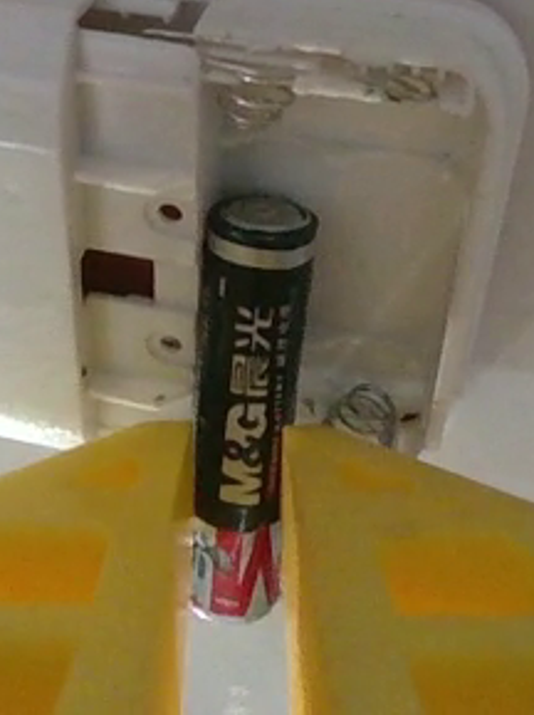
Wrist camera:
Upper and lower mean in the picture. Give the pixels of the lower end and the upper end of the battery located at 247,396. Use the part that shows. 229,619 and 264,195
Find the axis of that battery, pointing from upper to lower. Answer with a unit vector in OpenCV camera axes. x=-0.08, y=0.81, z=0.59
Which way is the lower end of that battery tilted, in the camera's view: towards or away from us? away
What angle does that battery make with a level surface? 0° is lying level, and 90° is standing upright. 8°
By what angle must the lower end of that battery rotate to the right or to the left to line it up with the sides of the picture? turn it 5° right
